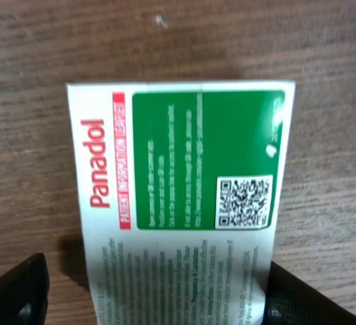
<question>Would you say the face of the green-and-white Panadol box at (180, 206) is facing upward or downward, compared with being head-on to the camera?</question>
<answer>down</answer>
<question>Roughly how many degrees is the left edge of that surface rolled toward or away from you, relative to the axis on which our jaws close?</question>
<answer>2° away</answer>
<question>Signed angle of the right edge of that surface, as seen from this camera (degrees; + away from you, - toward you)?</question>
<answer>3</answer>
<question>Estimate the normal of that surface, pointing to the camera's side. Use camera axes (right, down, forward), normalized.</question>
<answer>(0.03, 0.34, -0.94)</answer>
